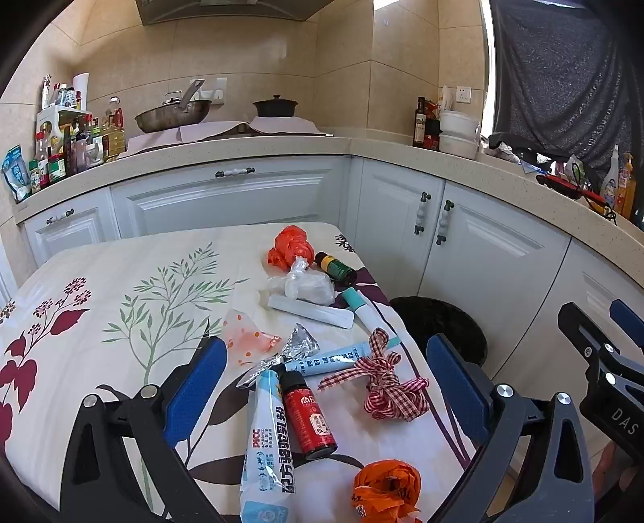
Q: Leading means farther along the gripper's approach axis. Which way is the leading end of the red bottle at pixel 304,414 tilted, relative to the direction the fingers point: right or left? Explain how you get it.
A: Ends: upper 287,371; lower 323,457
Axis, lower to upper (right, down, forward): (-0.37, -0.45, 0.81)
Fingers: (0.00, -0.23, 0.97)
Result: left
